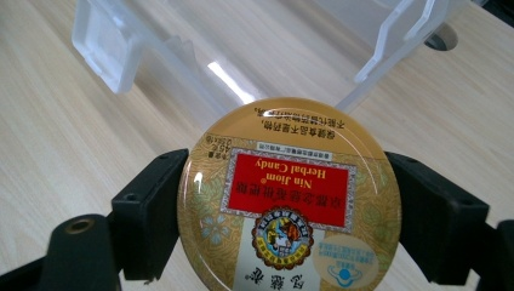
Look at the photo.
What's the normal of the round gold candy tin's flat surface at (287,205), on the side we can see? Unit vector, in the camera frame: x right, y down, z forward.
x=-0.01, y=-0.22, z=-0.98
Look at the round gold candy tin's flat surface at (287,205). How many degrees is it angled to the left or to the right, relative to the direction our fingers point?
1° left
